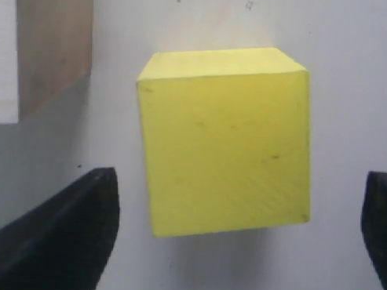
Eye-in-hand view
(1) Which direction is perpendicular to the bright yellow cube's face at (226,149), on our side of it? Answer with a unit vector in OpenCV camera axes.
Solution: [0.00, 0.34, -0.94]
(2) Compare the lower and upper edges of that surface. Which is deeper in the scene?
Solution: the lower edge
